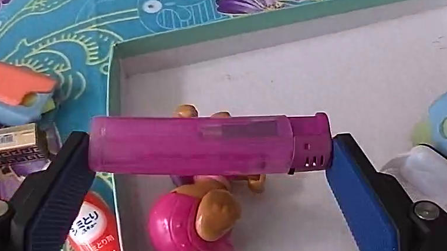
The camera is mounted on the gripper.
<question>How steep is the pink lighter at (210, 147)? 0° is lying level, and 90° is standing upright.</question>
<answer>5°</answer>
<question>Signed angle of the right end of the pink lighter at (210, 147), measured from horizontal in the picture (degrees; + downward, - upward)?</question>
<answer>-2</answer>
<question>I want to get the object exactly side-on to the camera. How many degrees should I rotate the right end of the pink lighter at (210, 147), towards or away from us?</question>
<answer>turn it 5° towards us</answer>
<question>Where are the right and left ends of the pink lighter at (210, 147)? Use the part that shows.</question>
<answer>(331, 139) and (89, 146)</answer>
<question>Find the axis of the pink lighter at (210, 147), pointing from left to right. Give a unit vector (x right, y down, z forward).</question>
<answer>x=0.99, y=-0.03, z=0.11</answer>
